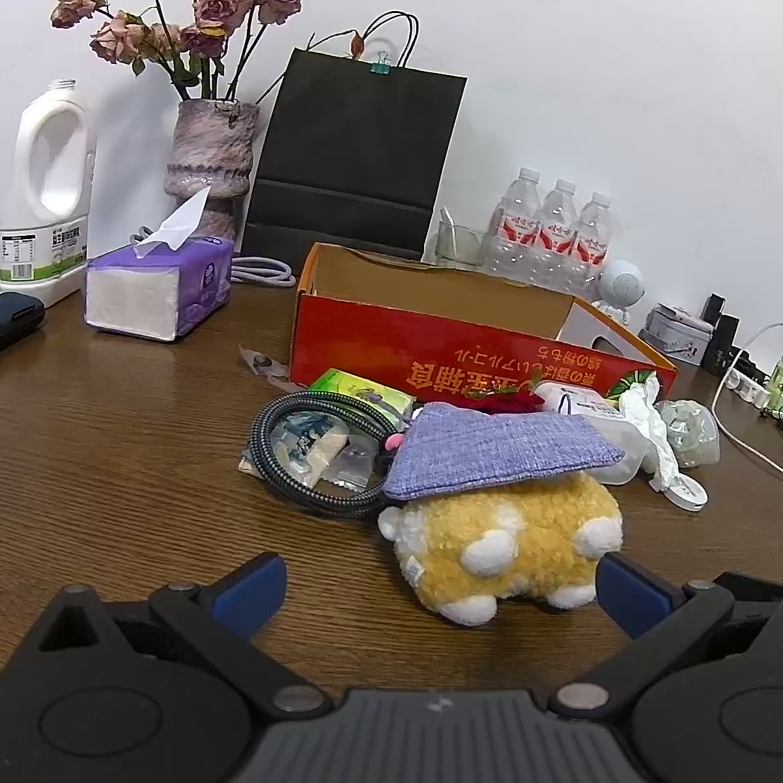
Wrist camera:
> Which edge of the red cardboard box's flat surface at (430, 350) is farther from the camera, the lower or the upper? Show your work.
Normal (right, down, forward): [0.09, 0.48, -0.87]
Result: lower
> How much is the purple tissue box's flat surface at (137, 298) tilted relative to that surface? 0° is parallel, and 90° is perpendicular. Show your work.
Normal (right, down, forward): [-0.04, 0.42, -0.91]
Other normal: [0.09, 0.48, -0.87]
Result: 8°
